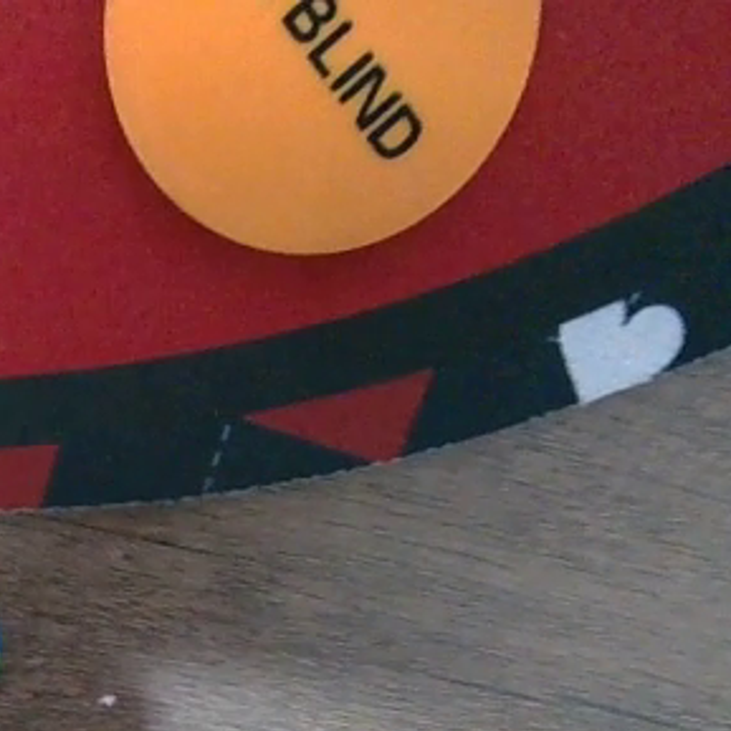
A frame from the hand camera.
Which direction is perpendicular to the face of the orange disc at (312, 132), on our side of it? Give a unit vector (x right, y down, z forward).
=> x=0.28, y=0.08, z=-0.96
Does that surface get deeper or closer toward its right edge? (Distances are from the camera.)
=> Deeper
